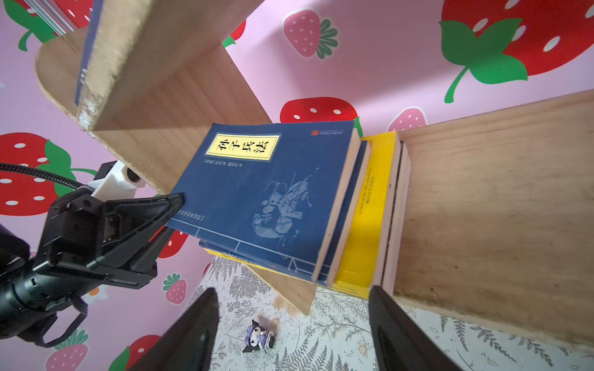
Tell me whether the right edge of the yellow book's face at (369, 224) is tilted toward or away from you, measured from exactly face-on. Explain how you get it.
Normal (right, down, forward): [-0.54, -0.63, -0.55]
Result: Toward
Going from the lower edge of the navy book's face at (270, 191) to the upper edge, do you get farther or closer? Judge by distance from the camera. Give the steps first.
Normal (right, down, forward): [-0.35, -0.53, -0.77]
Result: Farther
